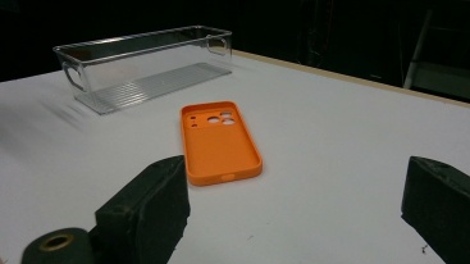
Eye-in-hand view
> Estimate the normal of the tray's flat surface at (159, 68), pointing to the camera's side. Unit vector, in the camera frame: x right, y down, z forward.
[0.70, 0.36, -0.62]
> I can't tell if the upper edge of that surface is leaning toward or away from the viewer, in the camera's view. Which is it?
Toward
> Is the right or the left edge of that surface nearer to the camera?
Left
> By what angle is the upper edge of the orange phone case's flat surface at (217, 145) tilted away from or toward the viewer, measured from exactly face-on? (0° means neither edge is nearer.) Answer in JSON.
{"direction": "away", "degrees": 57}
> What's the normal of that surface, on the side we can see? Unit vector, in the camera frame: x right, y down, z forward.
[-0.05, -0.86, -0.50]
